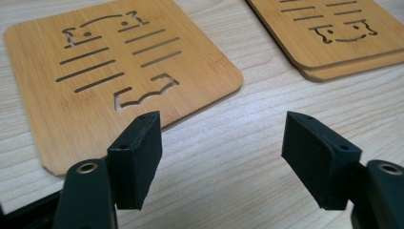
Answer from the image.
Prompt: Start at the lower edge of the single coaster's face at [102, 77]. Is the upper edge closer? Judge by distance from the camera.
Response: no

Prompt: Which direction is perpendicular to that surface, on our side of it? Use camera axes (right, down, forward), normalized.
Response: x=0.09, y=-0.51, z=-0.86

